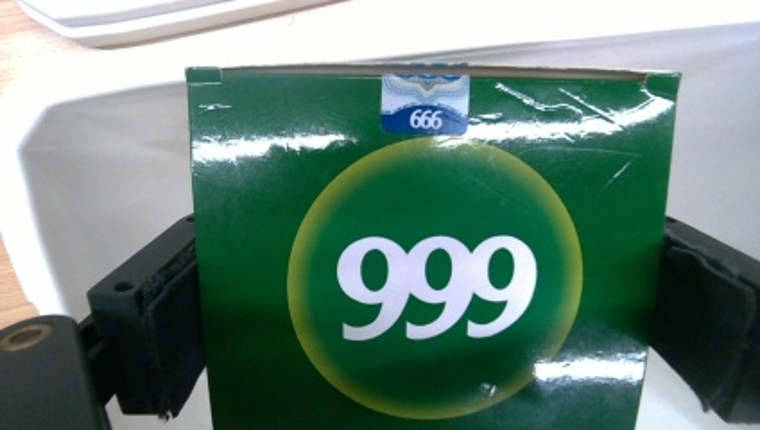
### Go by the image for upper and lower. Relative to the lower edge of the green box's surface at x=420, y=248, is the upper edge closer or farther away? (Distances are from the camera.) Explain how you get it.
Normal (right, down, forward): [0.05, 0.14, -0.99]
Result: Closer.

